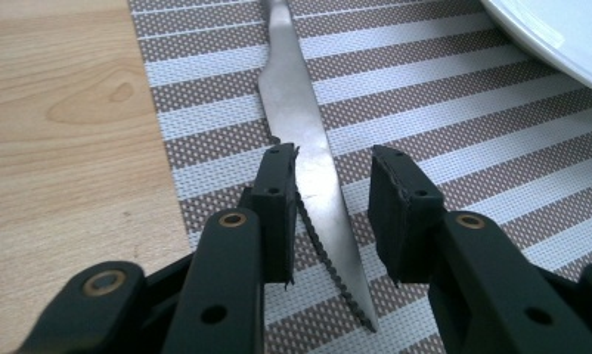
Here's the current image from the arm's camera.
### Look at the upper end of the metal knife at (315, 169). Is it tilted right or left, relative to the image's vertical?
left

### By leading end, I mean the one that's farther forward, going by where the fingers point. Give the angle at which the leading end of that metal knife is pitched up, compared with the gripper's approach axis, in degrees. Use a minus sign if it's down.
54

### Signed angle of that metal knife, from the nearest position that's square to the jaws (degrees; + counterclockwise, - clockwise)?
20

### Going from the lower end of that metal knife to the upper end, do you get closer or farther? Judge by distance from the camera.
farther

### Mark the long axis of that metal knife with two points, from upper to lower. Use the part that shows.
(262, 0) and (366, 333)

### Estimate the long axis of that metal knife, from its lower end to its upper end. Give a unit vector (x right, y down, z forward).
(-0.26, -0.91, 0.32)

